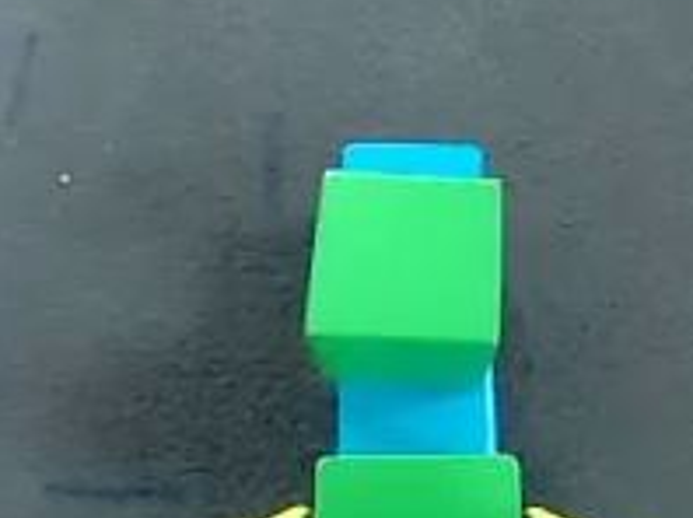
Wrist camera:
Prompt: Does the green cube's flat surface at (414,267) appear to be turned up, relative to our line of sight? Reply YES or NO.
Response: YES

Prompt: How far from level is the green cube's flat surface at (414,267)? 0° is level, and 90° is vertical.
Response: 2°

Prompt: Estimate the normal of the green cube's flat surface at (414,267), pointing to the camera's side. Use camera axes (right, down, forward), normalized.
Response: x=-0.08, y=-0.41, z=-0.91

